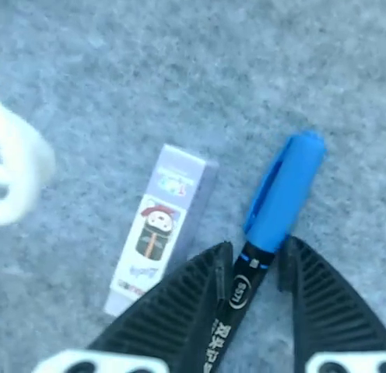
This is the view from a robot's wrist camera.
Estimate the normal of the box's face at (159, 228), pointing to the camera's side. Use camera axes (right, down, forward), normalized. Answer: x=-0.35, y=0.07, z=-0.94
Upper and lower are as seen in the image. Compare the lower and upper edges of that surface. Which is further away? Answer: lower
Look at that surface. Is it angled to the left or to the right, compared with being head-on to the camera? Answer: left
